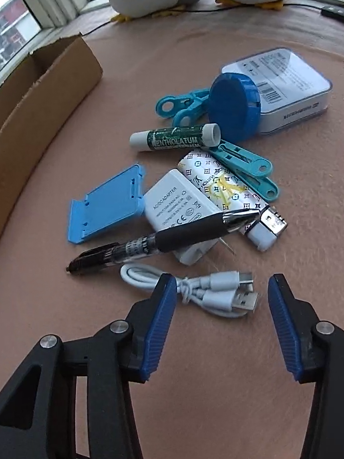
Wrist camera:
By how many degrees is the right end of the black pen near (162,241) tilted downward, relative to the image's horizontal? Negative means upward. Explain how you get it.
Ends: right (260,213); left (65,267)
Result: -16
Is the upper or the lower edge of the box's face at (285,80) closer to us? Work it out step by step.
Normal (right, down, forward): x=-0.34, y=-0.29, z=-0.89
Result: Lower.
